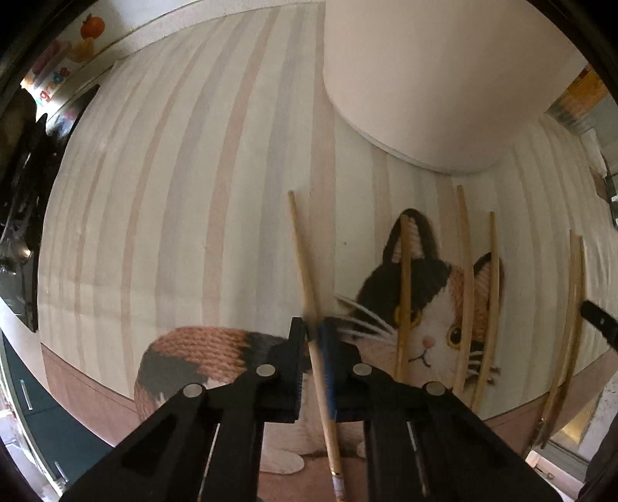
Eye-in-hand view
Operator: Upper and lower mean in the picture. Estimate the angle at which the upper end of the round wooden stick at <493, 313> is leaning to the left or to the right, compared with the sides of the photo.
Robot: 5 deg to the right
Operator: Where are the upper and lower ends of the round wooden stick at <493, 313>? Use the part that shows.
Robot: <491, 211> and <474, 412>
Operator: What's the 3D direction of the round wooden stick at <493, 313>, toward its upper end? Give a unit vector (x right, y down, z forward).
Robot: x=0.08, y=-0.98, z=0.16
